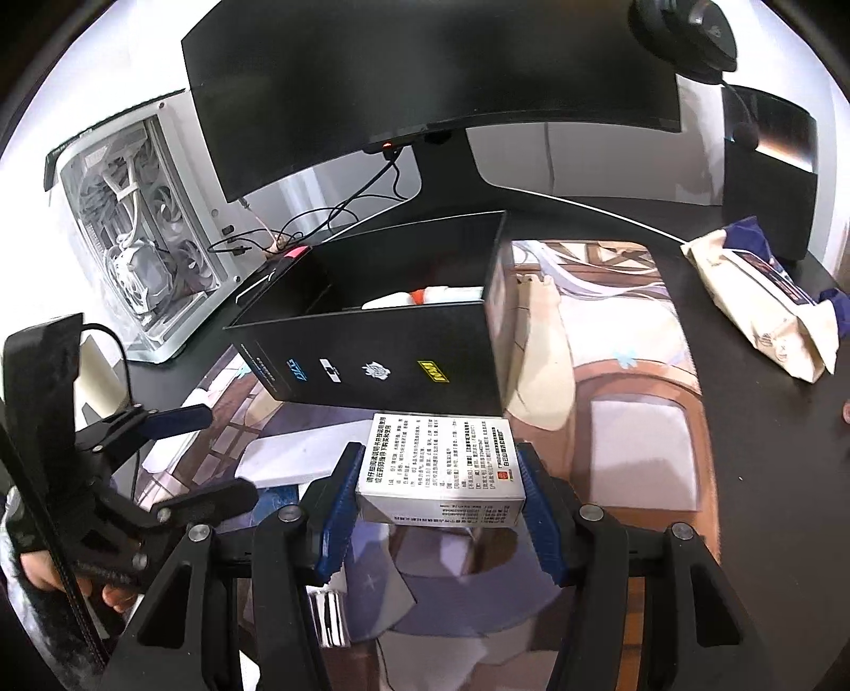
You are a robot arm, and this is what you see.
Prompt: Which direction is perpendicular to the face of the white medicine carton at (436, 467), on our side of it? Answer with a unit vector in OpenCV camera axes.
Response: x=0.02, y=-0.85, z=-0.52

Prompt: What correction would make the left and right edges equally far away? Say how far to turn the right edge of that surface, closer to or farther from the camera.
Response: turn it 3 degrees closer to the camera

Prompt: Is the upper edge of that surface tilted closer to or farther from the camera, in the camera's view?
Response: farther from the camera

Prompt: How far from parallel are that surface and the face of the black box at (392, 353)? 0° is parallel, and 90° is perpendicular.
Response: 79 degrees

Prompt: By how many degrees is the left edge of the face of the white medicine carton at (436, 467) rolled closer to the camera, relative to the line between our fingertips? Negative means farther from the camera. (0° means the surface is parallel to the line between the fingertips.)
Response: 2

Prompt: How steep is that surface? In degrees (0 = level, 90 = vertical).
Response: 18 degrees

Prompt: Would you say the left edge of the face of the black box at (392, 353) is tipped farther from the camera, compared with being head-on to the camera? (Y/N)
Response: Y

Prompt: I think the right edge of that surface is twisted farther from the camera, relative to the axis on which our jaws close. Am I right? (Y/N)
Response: N

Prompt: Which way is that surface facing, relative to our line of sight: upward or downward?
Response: downward

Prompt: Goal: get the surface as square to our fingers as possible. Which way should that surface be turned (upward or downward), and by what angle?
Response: turn it 32 degrees upward

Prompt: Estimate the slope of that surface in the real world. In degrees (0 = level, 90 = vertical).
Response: 89 degrees

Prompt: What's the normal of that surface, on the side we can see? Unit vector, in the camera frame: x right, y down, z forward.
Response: x=-0.28, y=0.65, z=-0.71

